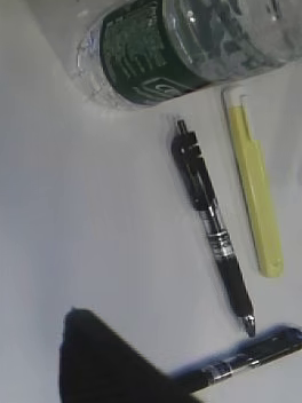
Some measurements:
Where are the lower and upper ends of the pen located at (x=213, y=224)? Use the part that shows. (x=252, y=336) and (x=175, y=121)
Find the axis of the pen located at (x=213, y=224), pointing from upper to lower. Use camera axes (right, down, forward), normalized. [0.32, 0.92, 0.22]
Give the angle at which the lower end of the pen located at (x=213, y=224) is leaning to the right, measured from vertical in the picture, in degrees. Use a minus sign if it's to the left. 20
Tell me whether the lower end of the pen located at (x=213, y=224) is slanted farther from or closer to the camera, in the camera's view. Farther.
